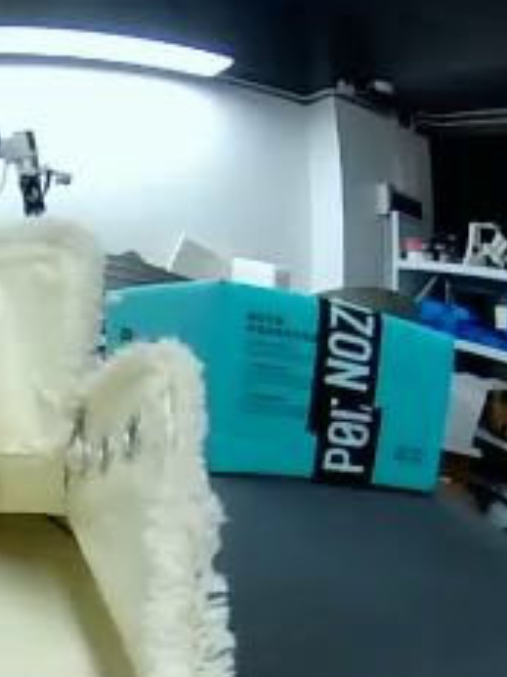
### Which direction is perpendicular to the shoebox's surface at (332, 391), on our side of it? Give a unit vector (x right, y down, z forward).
[0.44, 0.06, -0.90]

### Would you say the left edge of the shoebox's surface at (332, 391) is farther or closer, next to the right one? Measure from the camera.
Closer.

